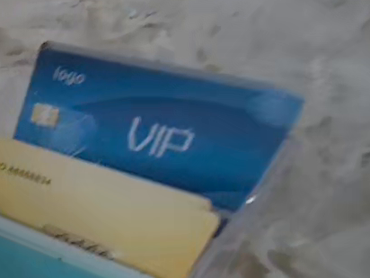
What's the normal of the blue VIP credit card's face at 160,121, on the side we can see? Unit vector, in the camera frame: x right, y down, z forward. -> [-0.30, 0.28, -0.91]
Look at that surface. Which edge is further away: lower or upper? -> The lower edge.
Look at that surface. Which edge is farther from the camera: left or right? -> The left edge.
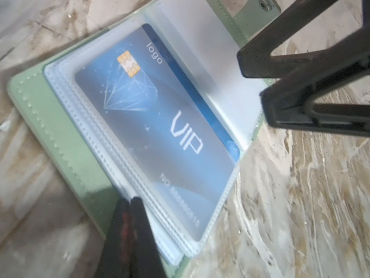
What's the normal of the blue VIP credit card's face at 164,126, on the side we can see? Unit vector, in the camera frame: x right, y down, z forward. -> [0.65, -0.14, -0.75]
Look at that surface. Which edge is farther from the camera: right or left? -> The right edge.
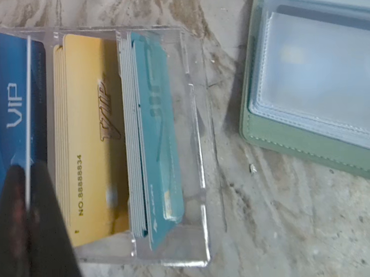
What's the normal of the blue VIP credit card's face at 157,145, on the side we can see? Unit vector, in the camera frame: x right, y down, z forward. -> [0.97, -0.02, -0.25]
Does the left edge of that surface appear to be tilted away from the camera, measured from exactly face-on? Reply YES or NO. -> NO
